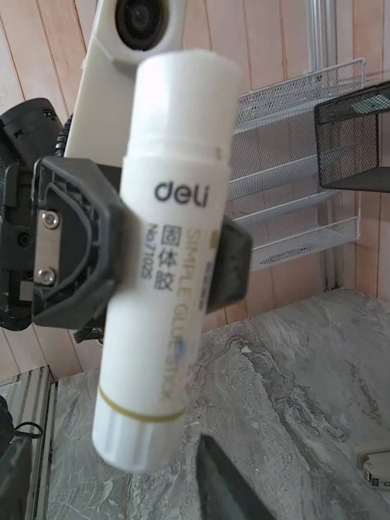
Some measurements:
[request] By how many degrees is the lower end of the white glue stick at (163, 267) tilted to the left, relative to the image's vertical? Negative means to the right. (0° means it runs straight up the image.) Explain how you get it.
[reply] Ends: lower (130, 472); upper (198, 50)
Result: 9
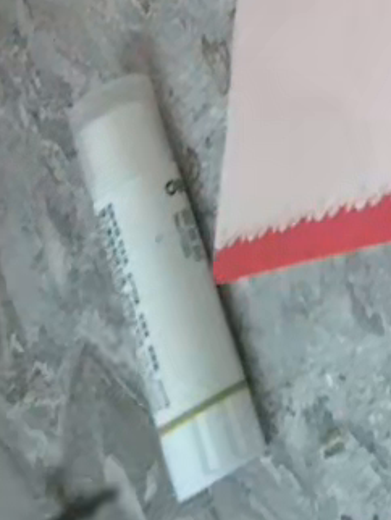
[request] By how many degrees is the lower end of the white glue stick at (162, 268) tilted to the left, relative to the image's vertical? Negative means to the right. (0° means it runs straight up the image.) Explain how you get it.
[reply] Ends: lower (225, 477); upper (106, 84)
Result: -17
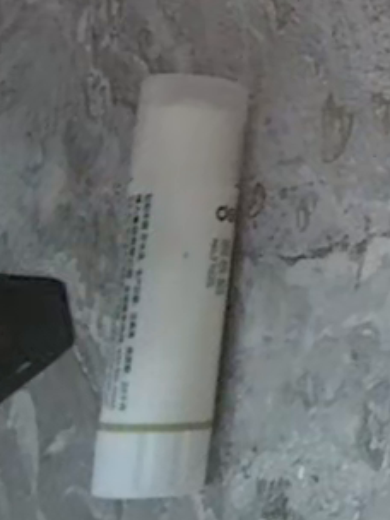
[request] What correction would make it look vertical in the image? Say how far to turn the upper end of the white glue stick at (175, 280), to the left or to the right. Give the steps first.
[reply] Ends: upper (200, 76); lower (149, 497)
Result: Turn it 7° to the left.
